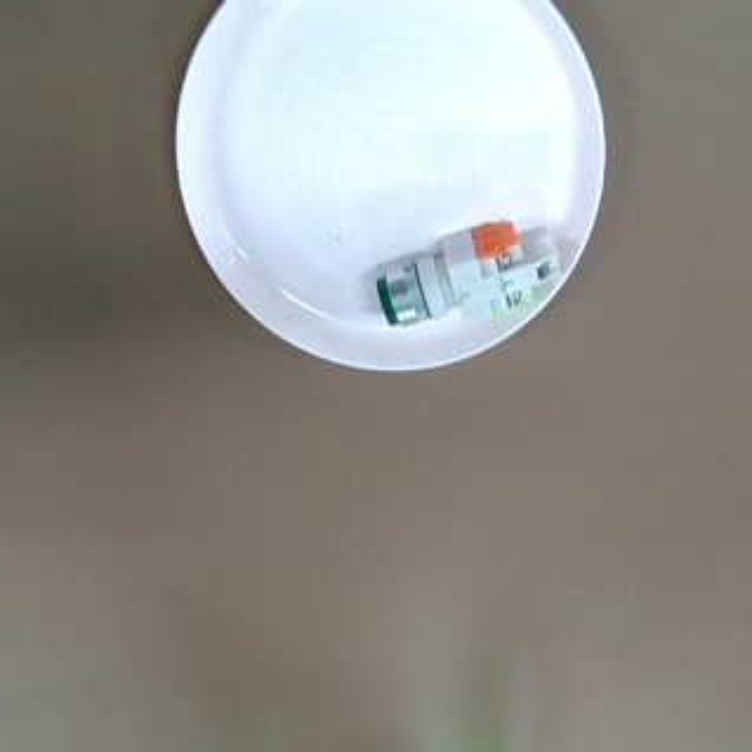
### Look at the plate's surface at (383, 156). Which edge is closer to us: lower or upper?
Upper.

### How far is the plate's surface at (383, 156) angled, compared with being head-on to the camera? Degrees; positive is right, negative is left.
1

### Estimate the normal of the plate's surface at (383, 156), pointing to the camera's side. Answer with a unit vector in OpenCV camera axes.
x=0.01, y=0.47, z=-0.88

